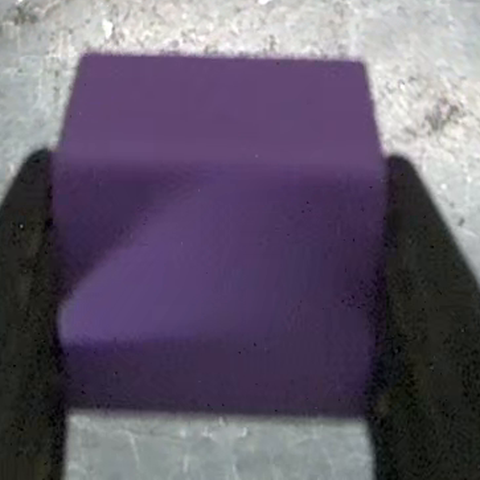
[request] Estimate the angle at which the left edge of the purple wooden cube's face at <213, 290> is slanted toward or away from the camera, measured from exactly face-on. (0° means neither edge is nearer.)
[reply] 0 deg
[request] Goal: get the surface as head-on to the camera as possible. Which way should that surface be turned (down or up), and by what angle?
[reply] turn it up by 41 deg
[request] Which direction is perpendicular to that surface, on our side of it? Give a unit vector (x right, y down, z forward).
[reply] x=0.03, y=0.63, z=-0.78
